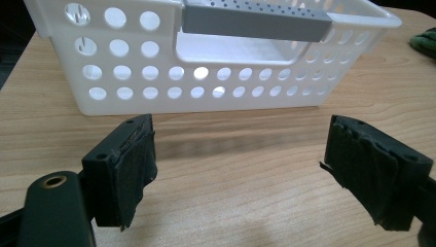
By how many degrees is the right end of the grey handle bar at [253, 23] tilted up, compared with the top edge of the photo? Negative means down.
-2
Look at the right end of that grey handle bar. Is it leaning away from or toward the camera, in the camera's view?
away
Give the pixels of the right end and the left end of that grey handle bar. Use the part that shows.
[331, 26] and [182, 21]
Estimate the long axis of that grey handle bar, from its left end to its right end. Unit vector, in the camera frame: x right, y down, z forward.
x=0.97, y=-0.07, z=0.23
